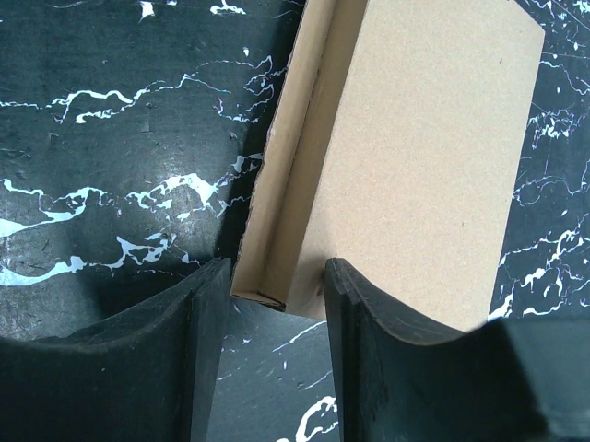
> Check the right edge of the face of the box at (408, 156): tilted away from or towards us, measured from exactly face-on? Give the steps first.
Normal (right, down, forward): [0.47, 0.02, -0.88]
Result: away
